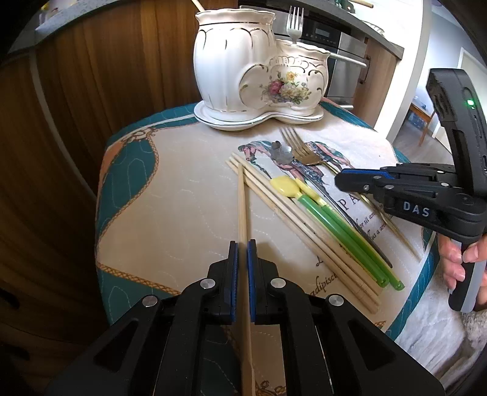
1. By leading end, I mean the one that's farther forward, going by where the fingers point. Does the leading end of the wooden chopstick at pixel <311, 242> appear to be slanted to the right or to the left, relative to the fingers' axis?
left
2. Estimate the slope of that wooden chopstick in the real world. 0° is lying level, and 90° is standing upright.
2°
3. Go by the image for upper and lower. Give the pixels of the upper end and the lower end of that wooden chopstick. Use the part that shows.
<242, 173> and <376, 312>
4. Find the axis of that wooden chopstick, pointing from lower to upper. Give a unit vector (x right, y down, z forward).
(-0.59, -0.63, 0.50)
